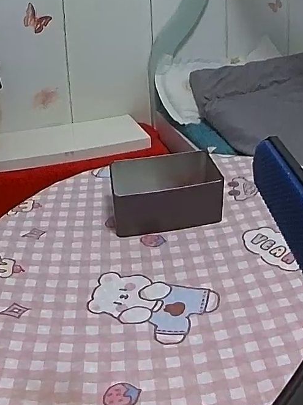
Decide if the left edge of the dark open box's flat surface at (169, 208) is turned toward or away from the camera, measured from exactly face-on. toward
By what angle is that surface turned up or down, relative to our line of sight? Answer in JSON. {"direction": "down", "degrees": 35}
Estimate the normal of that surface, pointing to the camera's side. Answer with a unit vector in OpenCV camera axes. x=0.16, y=0.54, z=-0.82
